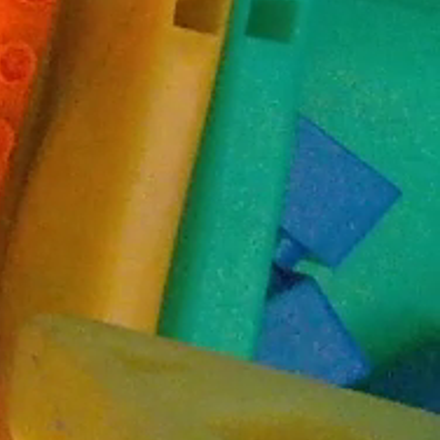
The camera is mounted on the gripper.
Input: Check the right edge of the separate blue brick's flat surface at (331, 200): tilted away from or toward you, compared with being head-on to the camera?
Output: Away
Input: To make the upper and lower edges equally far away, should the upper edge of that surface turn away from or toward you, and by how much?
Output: Turn it away from me by 5 degrees
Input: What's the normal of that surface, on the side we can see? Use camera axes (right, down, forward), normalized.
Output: x=0.37, y=0.10, z=-0.92
